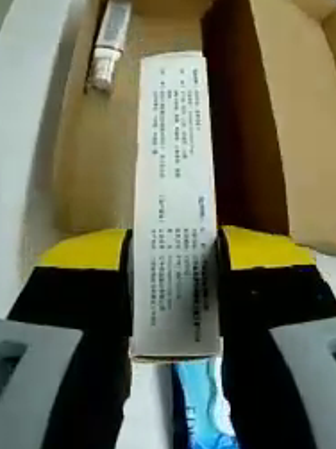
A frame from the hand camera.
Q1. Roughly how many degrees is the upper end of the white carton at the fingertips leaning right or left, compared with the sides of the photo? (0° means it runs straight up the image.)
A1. right by 1°

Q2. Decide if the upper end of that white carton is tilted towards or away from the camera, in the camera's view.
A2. away

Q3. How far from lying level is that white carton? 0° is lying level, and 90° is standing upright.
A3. 3°

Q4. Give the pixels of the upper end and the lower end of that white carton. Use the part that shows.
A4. (x=177, y=52) and (x=171, y=361)

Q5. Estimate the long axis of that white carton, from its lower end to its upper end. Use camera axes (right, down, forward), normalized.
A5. [0.03, -0.95, 0.32]

